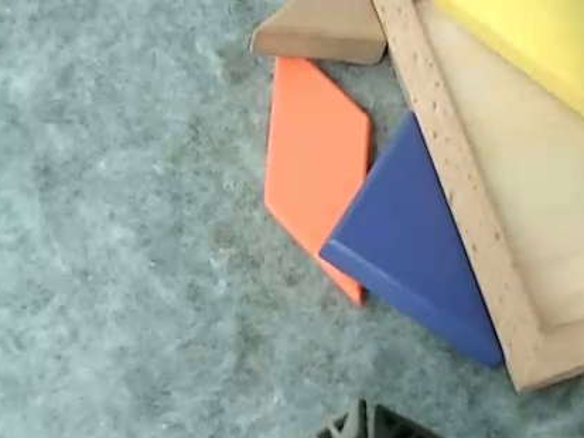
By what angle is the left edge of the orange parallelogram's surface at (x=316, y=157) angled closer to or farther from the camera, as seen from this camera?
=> Farther by 12°.
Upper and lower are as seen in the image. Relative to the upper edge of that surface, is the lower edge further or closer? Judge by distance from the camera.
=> Closer.
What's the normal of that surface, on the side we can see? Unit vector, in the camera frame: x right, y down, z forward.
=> (-0.23, -0.35, -0.91)
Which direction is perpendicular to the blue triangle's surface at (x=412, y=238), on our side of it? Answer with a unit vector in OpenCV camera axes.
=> (-0.17, -0.34, -0.92)
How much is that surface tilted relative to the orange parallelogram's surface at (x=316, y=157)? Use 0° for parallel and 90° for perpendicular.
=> 4°.
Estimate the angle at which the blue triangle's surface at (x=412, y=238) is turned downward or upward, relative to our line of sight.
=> Up by 18°.
